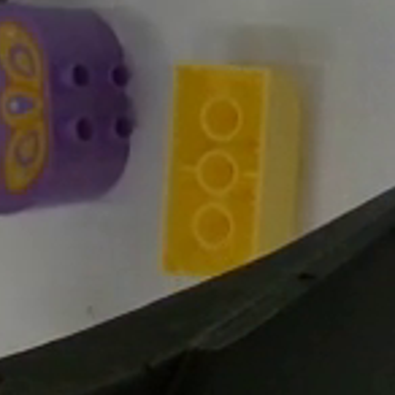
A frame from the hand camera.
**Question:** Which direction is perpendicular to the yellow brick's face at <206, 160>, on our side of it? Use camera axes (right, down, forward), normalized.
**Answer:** [-0.56, 0.08, -0.82]

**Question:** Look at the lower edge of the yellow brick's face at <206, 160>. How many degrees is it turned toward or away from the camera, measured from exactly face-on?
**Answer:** 4 deg away

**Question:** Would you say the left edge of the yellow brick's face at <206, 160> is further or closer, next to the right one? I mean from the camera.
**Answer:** further

